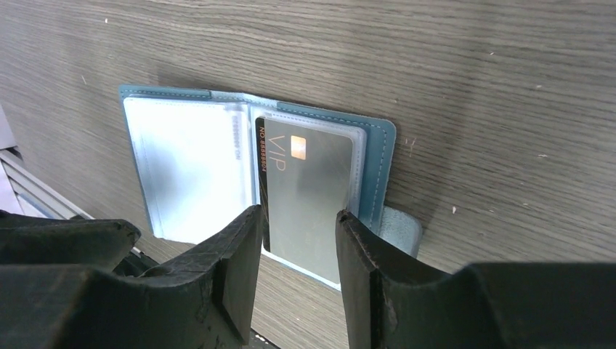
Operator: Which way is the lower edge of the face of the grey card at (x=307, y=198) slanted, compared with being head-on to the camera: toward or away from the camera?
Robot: Away
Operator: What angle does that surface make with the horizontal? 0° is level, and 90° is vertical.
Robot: 4°
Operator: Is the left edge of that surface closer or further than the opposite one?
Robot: Further
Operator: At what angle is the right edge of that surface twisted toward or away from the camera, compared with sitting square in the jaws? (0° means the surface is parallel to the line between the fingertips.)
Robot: 29° toward
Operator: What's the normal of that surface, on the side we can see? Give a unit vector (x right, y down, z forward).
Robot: (-0.47, 0.40, -0.79)
